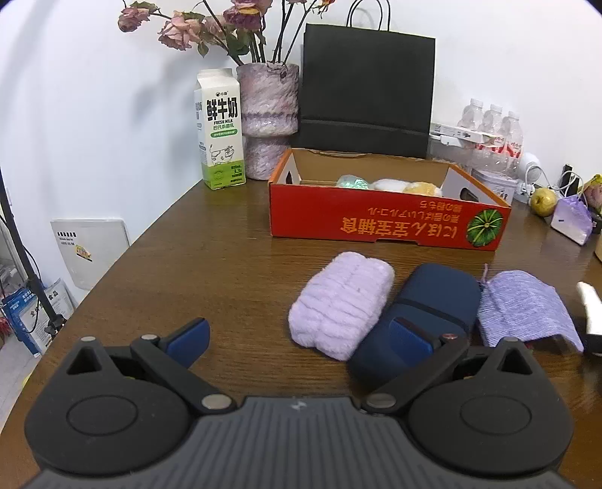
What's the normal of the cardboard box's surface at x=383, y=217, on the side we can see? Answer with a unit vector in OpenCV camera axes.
[-0.07, 0.54, -0.84]
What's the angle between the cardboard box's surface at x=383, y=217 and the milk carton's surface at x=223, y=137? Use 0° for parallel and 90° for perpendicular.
35 deg
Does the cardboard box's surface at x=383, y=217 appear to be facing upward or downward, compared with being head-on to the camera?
down
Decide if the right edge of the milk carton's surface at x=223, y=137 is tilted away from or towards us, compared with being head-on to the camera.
away
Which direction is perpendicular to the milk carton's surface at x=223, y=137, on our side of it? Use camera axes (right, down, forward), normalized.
[0.52, 0.43, -0.74]
